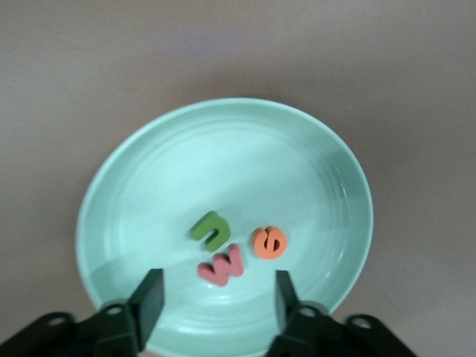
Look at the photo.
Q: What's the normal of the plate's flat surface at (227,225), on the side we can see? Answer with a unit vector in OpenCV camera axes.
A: x=0.17, y=0.33, z=-0.93
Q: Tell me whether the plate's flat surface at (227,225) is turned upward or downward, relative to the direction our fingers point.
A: Down
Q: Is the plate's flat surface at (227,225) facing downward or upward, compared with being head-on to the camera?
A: Down
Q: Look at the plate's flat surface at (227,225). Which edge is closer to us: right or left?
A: Left
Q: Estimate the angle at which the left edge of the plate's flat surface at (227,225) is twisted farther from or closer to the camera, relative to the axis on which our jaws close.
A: Closer by 10 degrees
